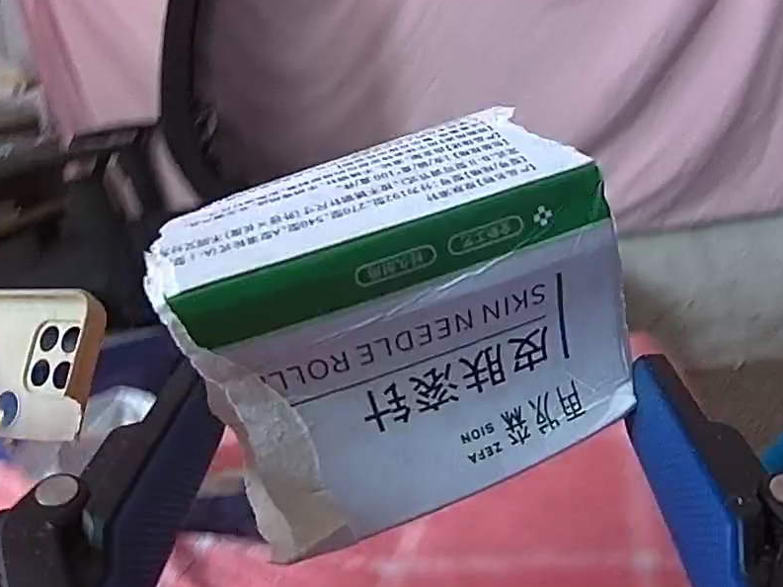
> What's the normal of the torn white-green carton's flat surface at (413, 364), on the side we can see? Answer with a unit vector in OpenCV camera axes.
(0.21, 0.25, -0.95)
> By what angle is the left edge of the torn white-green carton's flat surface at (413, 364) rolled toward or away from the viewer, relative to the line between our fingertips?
Toward by 14 degrees.
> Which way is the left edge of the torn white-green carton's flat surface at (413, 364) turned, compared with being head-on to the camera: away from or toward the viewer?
Toward.
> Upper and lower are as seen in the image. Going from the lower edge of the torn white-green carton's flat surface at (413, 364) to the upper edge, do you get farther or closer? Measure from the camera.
Closer.
